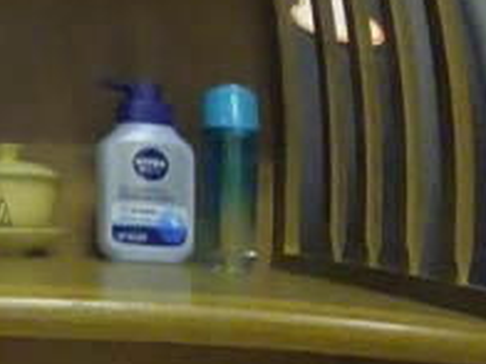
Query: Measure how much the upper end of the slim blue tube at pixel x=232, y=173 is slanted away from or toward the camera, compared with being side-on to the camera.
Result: 2° away
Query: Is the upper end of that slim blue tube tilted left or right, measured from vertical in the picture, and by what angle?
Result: 0°
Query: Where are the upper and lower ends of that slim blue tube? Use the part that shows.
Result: x=229, y=83 and x=230, y=265
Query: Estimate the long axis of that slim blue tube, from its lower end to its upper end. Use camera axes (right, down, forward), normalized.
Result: x=0.05, y=-1.00, z=0.03
